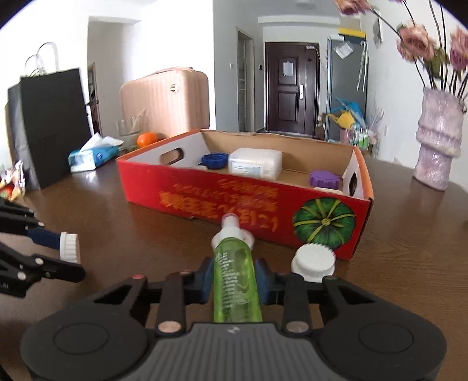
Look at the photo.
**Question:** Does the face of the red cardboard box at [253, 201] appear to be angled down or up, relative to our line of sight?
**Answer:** down

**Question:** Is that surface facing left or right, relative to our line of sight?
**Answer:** left

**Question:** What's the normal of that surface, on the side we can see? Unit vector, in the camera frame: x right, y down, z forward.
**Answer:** (-0.44, 0.43, -0.79)

